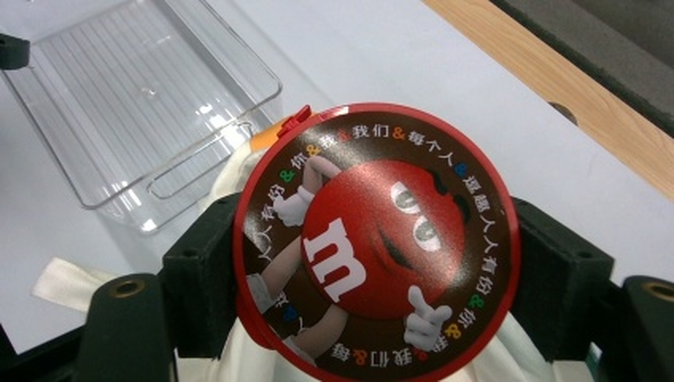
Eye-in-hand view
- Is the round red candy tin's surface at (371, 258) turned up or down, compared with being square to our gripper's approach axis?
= up
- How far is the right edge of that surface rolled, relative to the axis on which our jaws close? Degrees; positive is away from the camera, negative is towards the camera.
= 1
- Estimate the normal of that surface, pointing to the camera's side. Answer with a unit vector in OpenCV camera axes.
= (0.02, -0.05, -1.00)
